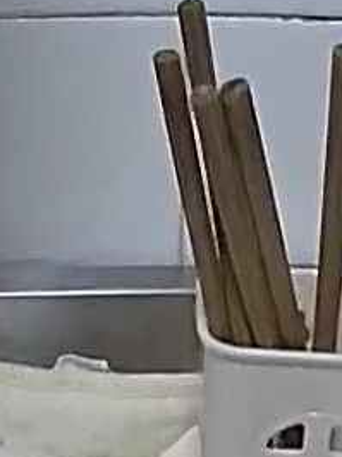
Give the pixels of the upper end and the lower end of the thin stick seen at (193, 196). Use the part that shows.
(163, 48) and (223, 344)

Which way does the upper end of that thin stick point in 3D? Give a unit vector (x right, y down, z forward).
(-0.17, -0.76, -0.63)

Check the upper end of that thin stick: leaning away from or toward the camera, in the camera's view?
Toward

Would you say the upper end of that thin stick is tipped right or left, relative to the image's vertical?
Left

